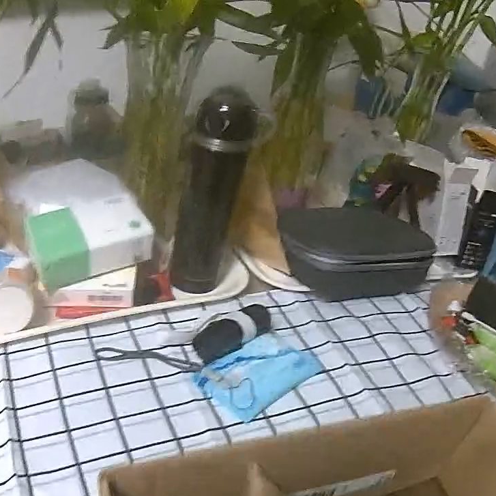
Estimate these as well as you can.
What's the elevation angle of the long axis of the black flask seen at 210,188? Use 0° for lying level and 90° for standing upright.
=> 88°.
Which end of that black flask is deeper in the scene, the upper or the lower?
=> The lower end.
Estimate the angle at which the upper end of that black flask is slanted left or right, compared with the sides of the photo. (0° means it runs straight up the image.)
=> 12° right.
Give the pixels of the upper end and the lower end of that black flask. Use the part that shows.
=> 233,87 and 190,292
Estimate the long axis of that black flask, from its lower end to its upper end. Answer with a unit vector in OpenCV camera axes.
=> x=0.21, y=-0.85, z=-0.48
